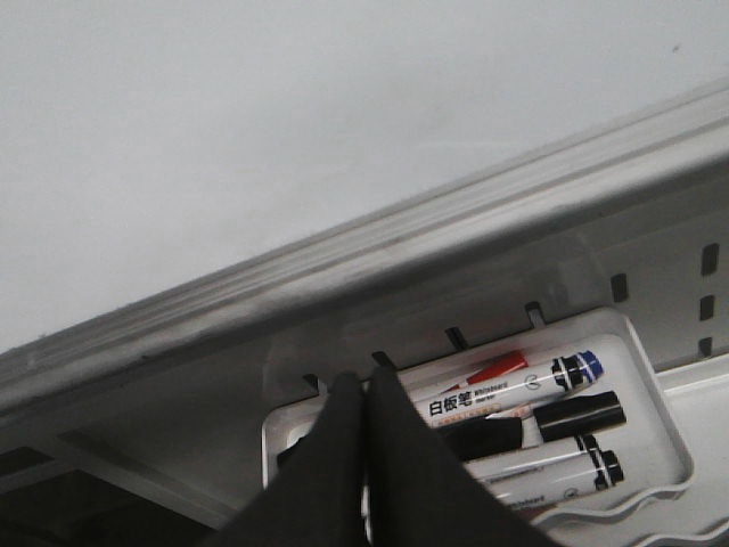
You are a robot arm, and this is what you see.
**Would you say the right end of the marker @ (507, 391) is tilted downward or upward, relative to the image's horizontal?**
Upward.

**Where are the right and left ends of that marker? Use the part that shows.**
(600, 364) and (419, 418)

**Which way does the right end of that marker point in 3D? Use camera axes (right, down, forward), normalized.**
[0.93, -0.32, -0.16]

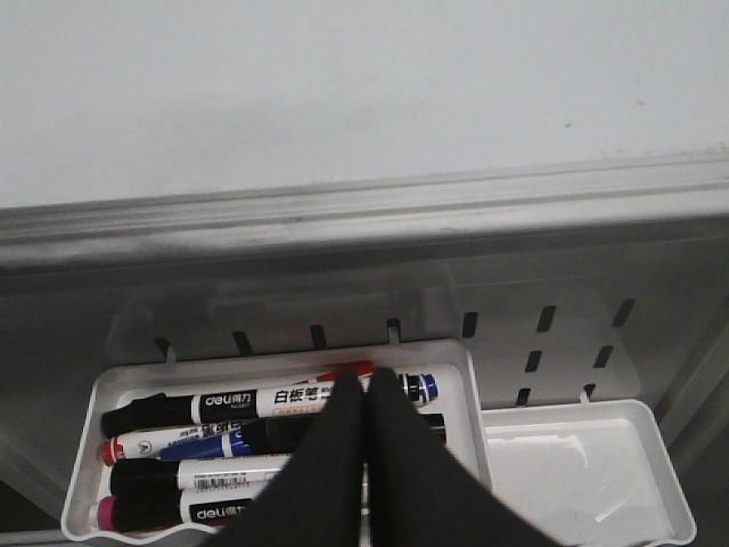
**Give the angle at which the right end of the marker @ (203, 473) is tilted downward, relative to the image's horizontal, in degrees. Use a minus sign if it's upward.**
-3

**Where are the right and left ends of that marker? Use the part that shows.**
(288, 469) and (109, 478)

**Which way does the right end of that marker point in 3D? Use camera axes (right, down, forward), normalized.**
[1.00, -0.05, 0.00]

